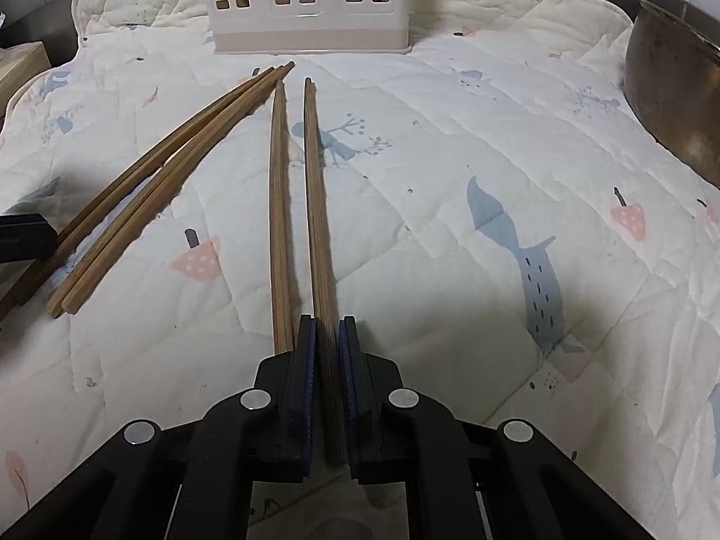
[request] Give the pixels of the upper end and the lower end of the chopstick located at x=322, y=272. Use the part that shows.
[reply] x=307, y=78 and x=337, y=465
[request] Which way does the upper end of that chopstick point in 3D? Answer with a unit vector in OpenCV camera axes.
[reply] (-0.12, -0.81, 0.58)
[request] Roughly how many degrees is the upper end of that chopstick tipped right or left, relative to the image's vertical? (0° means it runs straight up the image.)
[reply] left by 4°
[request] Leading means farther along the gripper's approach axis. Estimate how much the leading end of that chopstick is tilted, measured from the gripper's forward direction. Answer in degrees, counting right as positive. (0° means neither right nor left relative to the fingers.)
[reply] -4
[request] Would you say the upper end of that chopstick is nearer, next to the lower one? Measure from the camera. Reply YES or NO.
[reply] NO
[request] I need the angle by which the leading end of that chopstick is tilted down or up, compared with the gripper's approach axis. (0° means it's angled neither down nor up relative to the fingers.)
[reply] up by 34°
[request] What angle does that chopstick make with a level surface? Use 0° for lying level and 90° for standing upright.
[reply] 1°
